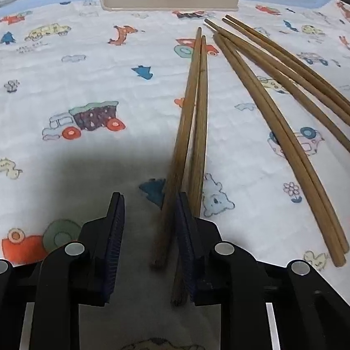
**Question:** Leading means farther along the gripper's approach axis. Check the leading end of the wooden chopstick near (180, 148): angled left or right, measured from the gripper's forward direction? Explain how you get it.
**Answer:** Ends: upper (200, 27); lower (155, 268)
Axis, lower to upper (right, down, forward): (0.16, -0.84, 0.52)
Fingers: (-0.10, -0.41, 0.91)
Result: right

